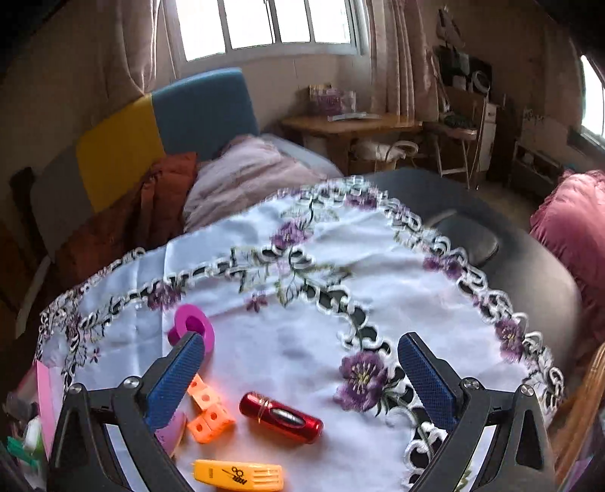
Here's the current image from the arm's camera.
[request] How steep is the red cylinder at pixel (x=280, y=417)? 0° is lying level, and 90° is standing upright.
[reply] 1°
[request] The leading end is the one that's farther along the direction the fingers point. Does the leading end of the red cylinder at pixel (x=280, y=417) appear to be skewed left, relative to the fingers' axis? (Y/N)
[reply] Y
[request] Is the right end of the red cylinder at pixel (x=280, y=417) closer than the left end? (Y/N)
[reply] Y
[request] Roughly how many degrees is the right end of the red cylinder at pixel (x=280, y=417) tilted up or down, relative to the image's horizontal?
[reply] 26° down
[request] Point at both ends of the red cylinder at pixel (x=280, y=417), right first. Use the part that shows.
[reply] (x=320, y=435) and (x=242, y=397)
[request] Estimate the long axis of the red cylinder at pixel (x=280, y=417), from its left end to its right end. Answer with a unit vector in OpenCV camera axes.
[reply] (0.89, 0.23, -0.39)
